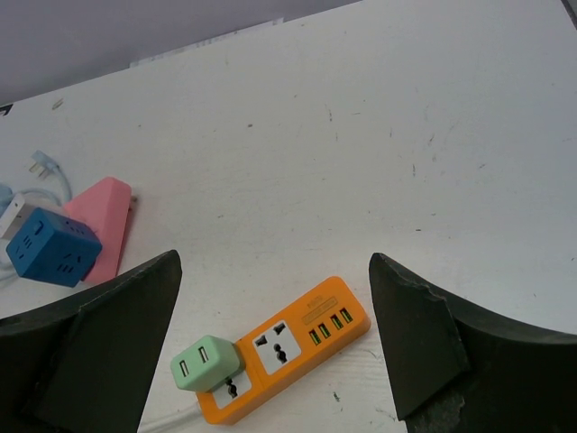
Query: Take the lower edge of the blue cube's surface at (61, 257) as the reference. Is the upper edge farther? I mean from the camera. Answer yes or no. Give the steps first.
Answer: Normal (right, down, forward): [0.72, 0.42, -0.56]
Result: no
